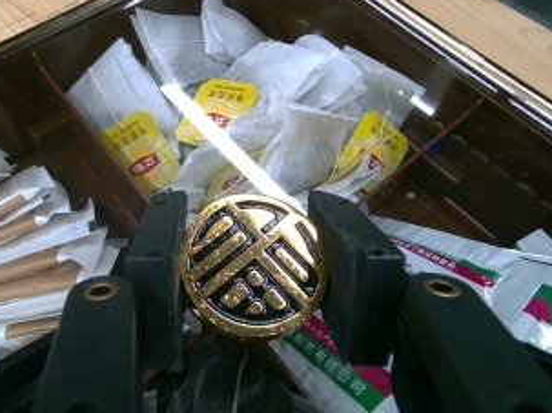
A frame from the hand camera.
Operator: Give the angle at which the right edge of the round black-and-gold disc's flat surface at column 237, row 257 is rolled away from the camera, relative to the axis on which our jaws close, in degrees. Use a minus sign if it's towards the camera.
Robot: 0
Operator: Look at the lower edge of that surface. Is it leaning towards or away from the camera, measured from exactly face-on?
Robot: Towards
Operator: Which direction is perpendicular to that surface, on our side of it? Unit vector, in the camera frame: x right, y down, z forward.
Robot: x=0.14, y=-0.48, z=-0.87
